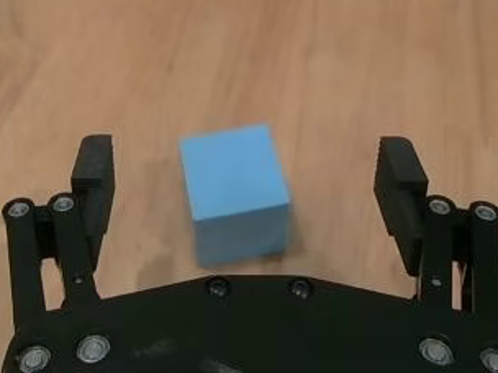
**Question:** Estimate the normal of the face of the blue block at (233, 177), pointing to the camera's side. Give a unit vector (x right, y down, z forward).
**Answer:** [0.02, -0.51, -0.86]

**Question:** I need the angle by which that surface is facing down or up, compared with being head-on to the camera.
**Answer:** Up by 32°.

